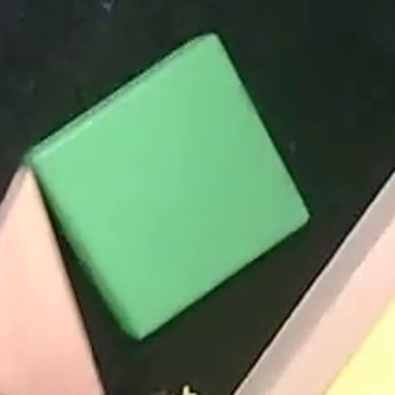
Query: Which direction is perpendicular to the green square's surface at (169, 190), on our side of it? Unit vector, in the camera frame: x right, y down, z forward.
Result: x=0.39, y=0.05, z=-0.92
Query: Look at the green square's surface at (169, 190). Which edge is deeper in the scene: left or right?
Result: the right edge
